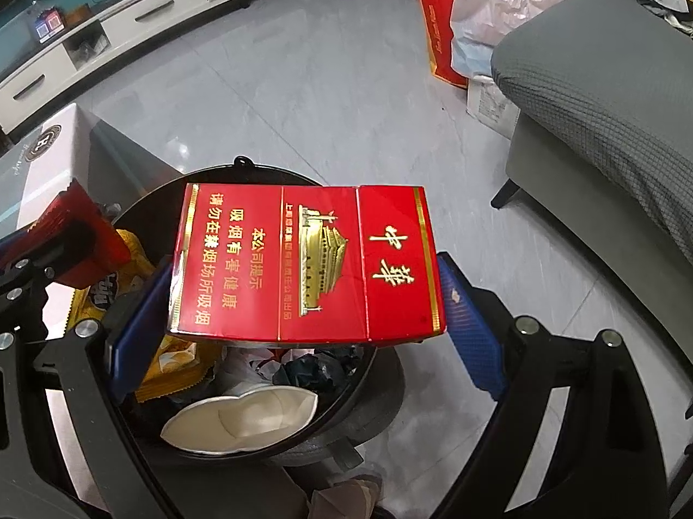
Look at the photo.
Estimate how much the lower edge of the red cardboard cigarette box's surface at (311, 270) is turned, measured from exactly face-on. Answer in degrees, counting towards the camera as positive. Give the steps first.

Normal (right, down, forward): x=0.14, y=-0.34, z=-0.93
Result: 18

